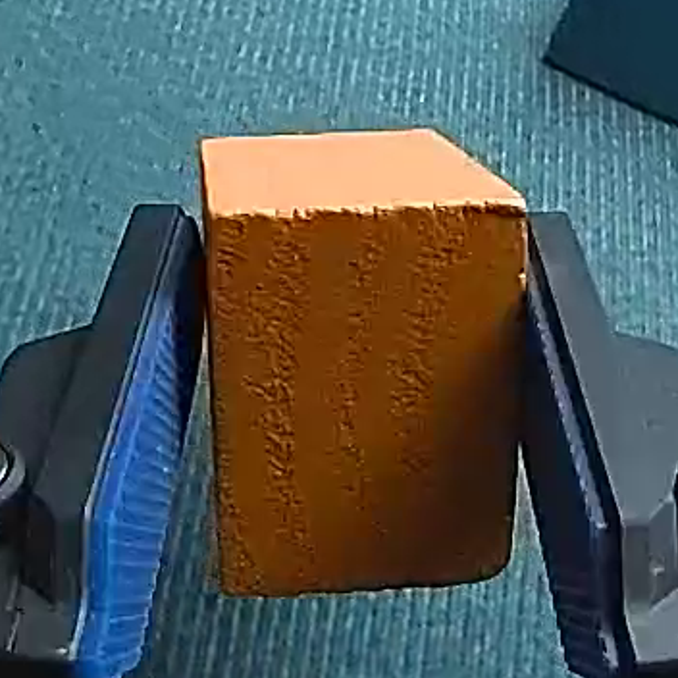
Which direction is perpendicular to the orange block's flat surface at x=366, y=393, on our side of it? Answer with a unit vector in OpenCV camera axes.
x=0.10, y=0.33, z=-0.94
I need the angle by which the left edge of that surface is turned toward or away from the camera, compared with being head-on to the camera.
8 degrees toward
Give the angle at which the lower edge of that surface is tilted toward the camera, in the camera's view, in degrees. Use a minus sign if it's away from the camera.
-22
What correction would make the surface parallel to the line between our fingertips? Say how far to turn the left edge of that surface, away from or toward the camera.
turn it 5 degrees away from the camera
